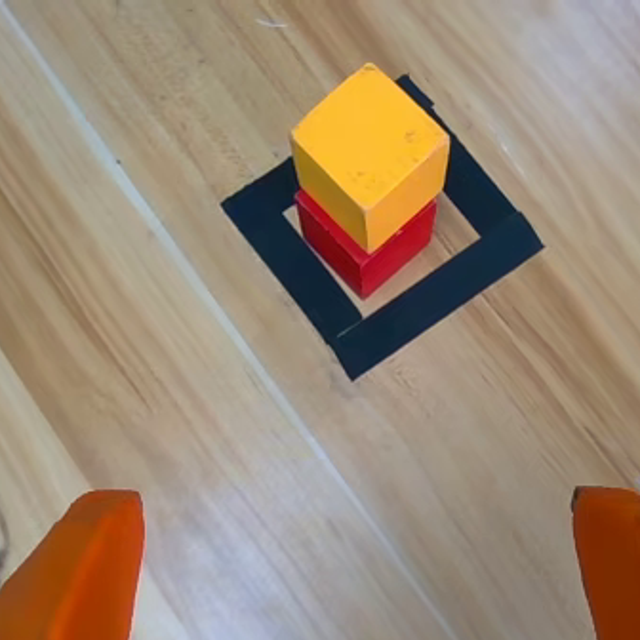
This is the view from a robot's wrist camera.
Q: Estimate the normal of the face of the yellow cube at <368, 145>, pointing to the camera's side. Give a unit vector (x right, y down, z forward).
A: [-0.07, -0.29, -0.96]
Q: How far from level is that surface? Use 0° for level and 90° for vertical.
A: 1°.
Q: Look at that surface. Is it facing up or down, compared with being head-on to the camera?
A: Up.
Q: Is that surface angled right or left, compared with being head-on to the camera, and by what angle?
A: Left by 1°.
